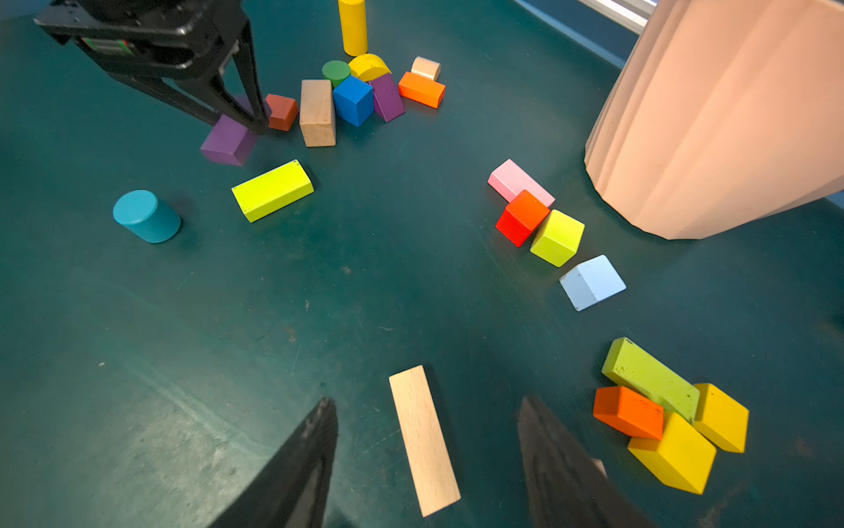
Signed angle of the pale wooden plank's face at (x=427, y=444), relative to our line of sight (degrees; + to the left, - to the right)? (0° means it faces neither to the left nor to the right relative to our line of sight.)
-6

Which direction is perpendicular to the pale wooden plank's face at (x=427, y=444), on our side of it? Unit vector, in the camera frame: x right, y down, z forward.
x=0.09, y=-0.41, z=-0.91

